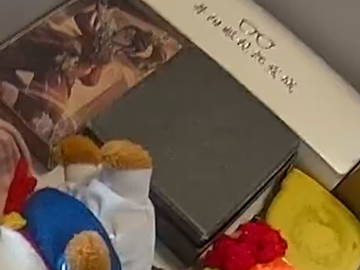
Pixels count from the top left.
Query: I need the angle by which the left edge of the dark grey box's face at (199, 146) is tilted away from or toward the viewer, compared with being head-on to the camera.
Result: Toward the viewer by 18°
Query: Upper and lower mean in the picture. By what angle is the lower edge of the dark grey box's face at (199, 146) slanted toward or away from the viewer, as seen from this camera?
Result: Toward the viewer by 29°
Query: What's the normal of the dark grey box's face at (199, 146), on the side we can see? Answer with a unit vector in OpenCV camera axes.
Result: [0.24, -0.49, -0.84]
